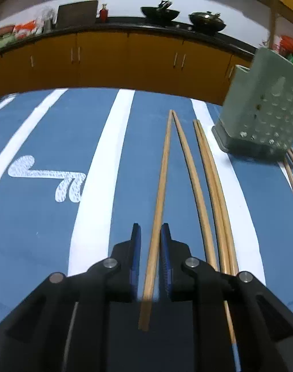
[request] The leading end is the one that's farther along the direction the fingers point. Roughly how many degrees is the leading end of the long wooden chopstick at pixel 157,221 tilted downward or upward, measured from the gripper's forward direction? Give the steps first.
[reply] Ends: upper 170,110; lower 141,330
Axis, lower to upper (right, down, forward): x=0.15, y=-0.77, z=0.62
Fingers: x=0.01, y=-0.26, z=0.97
Result: 36° up
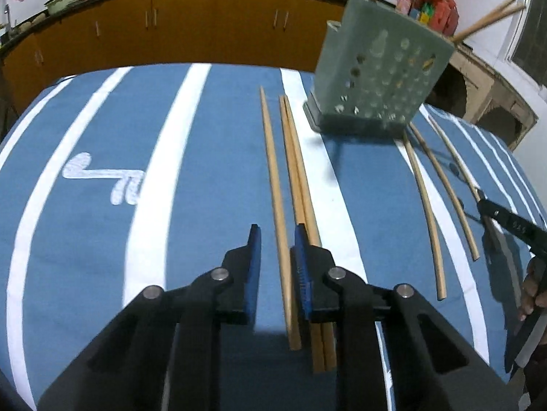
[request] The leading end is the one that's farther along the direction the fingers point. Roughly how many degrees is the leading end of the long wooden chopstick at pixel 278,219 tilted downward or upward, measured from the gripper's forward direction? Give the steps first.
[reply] Ends: upper 263,86; lower 295,349
Axis, lower to upper (right, down, forward): x=-0.09, y=-0.85, z=0.52
Fingers: x=0.01, y=-0.39, z=0.92
Result: 36° up
